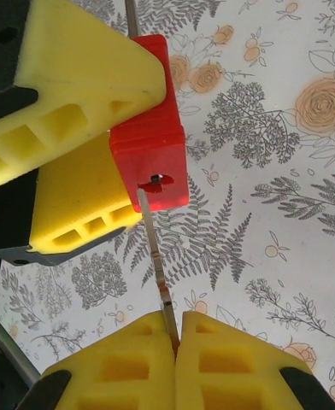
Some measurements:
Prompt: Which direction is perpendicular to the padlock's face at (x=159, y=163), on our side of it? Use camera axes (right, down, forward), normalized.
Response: [0.12, 0.87, -0.48]

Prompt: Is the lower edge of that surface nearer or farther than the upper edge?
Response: Farther

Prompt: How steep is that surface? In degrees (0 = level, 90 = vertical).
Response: 83 deg

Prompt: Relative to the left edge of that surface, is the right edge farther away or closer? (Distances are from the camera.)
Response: Farther away

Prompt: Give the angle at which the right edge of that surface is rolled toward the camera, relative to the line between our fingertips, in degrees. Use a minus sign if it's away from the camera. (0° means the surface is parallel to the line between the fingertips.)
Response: -6

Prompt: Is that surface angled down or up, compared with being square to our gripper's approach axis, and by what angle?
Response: Down by 36 deg

